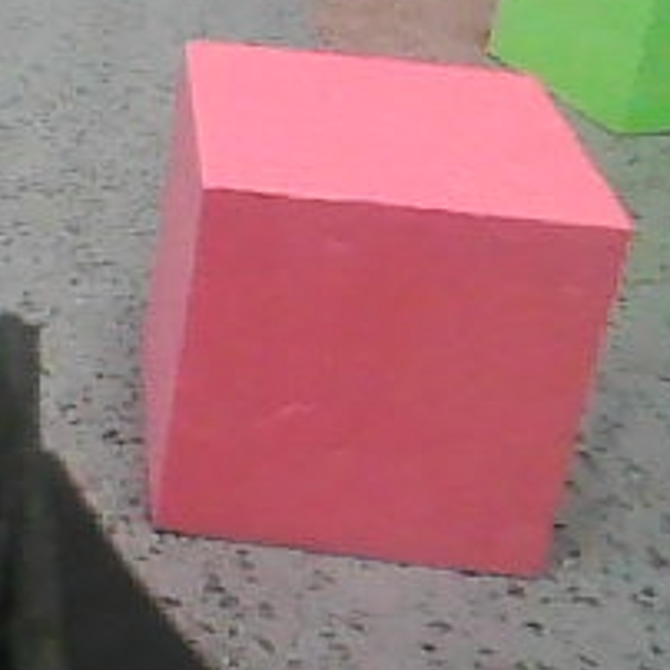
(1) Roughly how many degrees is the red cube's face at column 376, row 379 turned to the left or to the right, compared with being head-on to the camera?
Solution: 9 degrees to the right
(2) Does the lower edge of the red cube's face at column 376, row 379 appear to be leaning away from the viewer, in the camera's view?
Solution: yes
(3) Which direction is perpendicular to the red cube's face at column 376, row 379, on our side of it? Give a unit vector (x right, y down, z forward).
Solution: [0.12, 0.47, -0.87]
